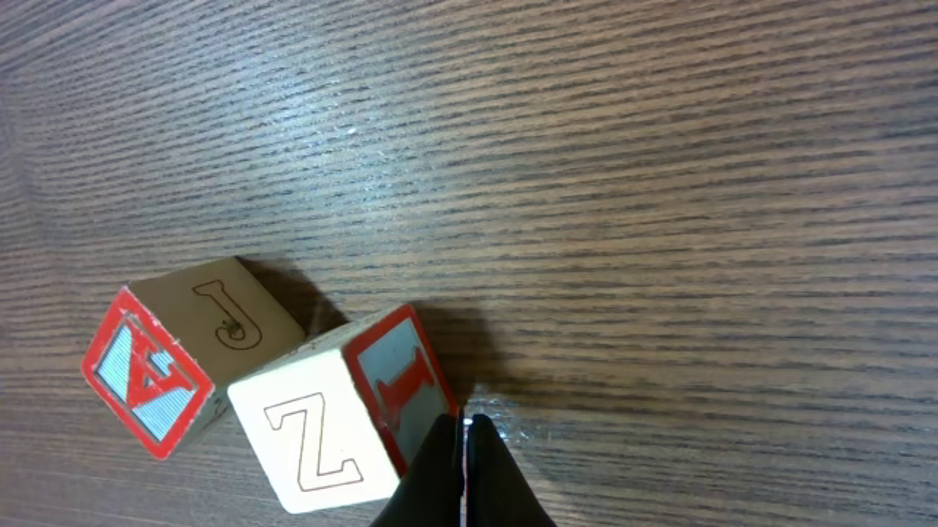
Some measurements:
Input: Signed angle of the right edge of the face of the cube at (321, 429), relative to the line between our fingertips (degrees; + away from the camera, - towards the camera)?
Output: -15
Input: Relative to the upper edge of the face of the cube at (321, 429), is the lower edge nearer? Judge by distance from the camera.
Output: no
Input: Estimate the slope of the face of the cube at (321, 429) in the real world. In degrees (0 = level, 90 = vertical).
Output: 4 deg
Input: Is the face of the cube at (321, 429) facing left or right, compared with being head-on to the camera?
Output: left
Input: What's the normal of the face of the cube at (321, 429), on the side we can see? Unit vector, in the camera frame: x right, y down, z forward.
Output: (-0.25, 0.21, -0.95)
